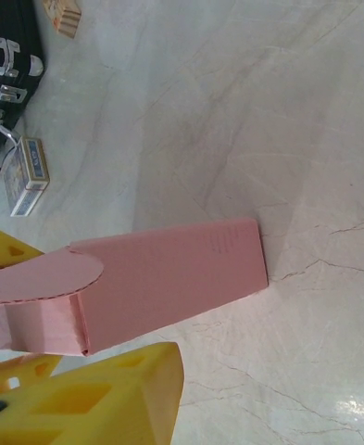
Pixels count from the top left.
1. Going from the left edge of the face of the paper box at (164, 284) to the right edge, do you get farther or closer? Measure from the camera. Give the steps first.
Normal (right, down, forward): x=0.57, y=-0.11, z=-0.81
Result: Farther
